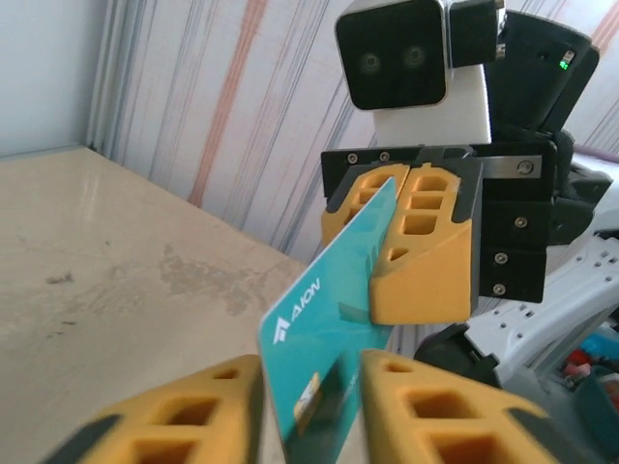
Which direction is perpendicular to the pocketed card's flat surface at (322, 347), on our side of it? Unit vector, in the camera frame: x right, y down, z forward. (0.86, 0.03, -0.50)
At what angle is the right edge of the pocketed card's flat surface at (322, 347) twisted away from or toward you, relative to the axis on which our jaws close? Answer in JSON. {"direction": "away", "degrees": 60}
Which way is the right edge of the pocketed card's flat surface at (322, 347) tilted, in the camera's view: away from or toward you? Away.
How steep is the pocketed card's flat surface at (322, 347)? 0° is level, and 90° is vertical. 59 degrees.
